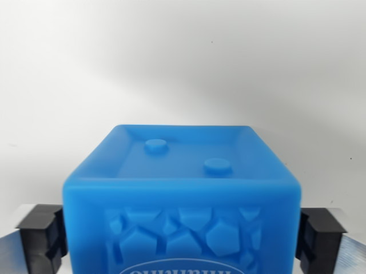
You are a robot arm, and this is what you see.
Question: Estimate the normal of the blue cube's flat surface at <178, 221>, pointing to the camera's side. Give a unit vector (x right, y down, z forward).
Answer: x=0.03, y=0.26, z=-0.96

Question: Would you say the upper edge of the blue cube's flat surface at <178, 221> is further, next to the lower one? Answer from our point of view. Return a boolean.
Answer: False

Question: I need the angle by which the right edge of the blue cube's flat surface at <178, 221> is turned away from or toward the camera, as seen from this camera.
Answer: 1° away

